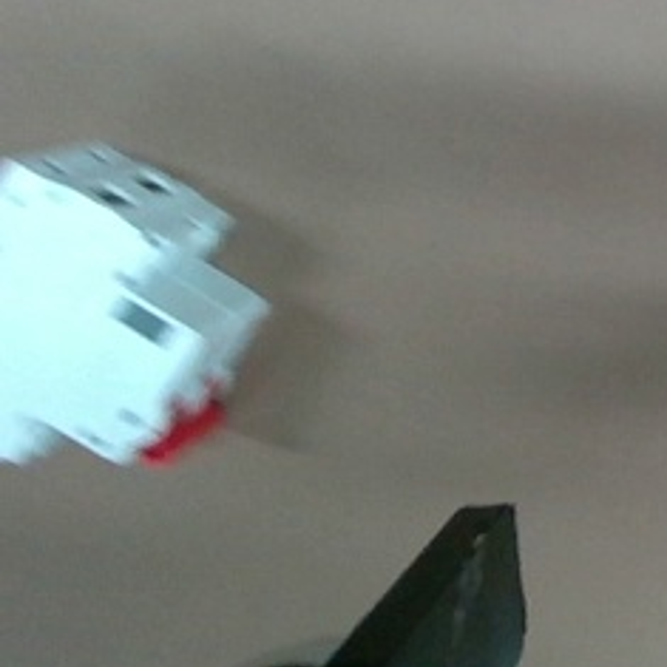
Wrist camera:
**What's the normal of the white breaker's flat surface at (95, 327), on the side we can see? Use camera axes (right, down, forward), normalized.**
[-0.37, 0.27, -0.89]

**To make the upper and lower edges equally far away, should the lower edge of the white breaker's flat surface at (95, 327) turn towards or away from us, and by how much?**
turn it towards us by 17 deg

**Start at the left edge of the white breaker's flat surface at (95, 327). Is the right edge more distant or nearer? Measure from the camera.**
nearer

